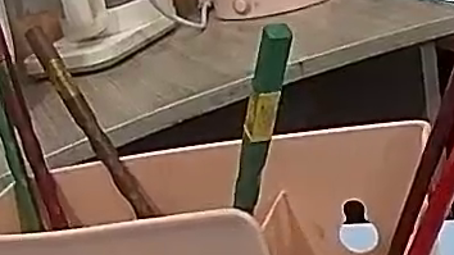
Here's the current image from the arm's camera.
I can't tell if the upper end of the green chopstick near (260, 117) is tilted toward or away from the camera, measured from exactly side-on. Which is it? toward
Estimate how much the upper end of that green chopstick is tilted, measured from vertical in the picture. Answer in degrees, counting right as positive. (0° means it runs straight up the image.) 11
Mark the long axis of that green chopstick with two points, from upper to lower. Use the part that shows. (279, 23) and (243, 211)
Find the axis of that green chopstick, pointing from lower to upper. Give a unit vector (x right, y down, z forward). (0.10, -0.74, -0.66)
